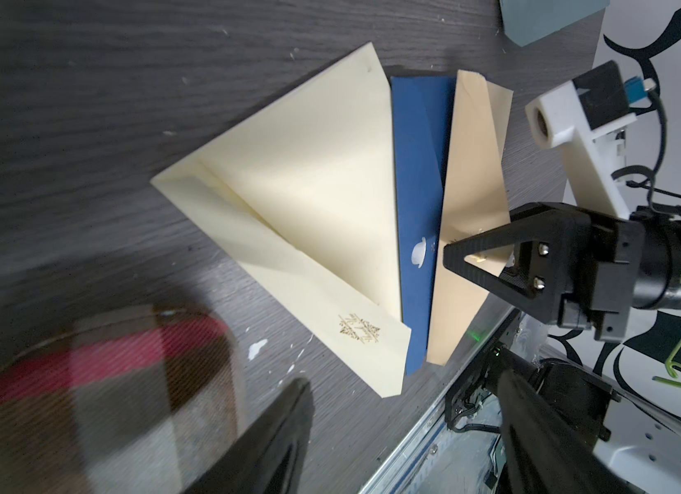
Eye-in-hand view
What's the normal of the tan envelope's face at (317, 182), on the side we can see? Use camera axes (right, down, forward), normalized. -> [0.56, 0.32, -0.76]
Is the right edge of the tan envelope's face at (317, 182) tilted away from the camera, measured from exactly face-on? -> yep
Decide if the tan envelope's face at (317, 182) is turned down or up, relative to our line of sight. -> down
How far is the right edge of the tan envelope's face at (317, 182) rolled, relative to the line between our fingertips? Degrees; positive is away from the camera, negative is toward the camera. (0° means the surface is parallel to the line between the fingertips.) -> 46
